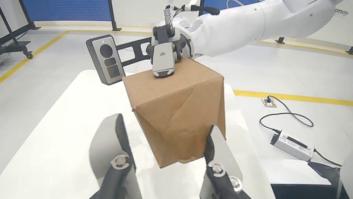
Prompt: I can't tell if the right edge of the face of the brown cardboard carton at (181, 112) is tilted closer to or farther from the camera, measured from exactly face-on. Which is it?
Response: Farther

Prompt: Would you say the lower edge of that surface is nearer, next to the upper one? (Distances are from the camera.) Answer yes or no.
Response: No

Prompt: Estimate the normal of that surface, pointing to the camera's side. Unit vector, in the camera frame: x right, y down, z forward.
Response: [0.31, 0.17, -0.93]

